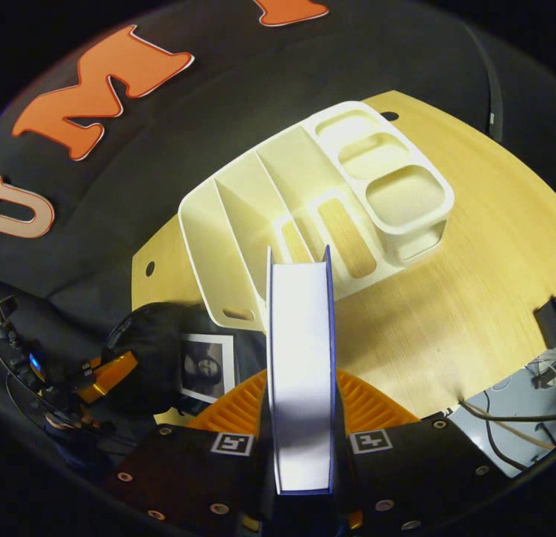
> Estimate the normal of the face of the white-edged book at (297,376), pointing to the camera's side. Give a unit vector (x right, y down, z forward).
x=-0.03, y=-0.38, z=-0.92
